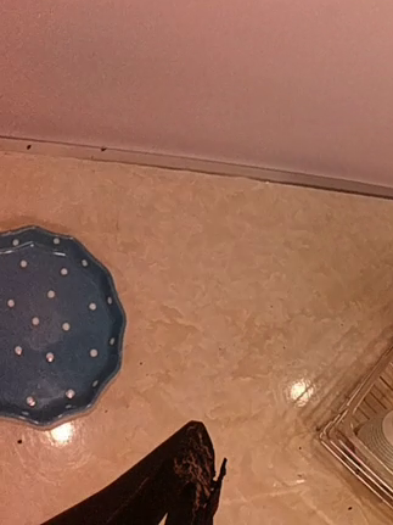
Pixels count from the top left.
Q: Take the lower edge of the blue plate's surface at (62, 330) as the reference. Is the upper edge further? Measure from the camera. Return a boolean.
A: True
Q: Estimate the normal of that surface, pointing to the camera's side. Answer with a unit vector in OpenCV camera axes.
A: x=0.29, y=-0.42, z=-0.86
